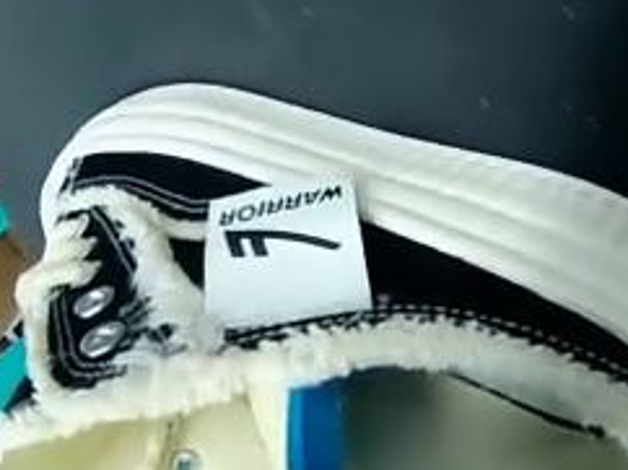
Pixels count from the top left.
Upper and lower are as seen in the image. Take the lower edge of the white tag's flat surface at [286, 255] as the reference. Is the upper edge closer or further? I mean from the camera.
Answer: further
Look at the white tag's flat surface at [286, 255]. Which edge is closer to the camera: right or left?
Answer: right
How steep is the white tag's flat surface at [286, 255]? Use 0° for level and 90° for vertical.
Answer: 73°
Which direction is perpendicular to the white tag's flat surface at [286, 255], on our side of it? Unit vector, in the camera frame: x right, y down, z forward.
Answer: x=-0.24, y=-0.58, z=-0.78
